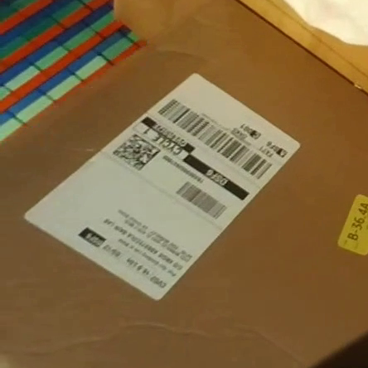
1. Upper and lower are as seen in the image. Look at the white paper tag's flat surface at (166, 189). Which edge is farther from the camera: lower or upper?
Upper.
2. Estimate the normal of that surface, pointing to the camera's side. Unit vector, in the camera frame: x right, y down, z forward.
x=0.03, y=-0.39, z=-0.92
